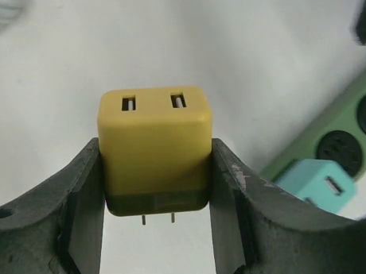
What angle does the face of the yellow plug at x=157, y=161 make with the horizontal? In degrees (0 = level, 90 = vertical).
30 deg
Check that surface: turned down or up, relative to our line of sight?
Down
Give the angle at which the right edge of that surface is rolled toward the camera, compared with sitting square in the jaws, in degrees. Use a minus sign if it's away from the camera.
-3
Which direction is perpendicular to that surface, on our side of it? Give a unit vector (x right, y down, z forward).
x=0.11, y=0.47, z=-0.87
